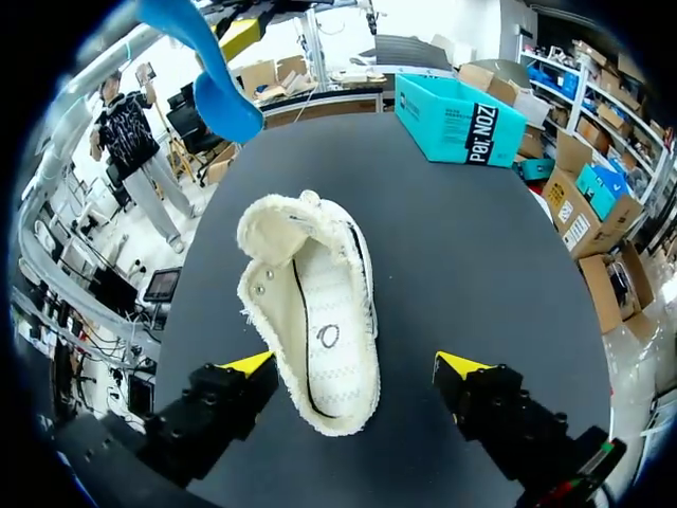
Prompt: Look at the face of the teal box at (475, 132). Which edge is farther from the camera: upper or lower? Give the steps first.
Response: Normal (right, down, forward): [0.02, 0.81, -0.59]
Result: Lower

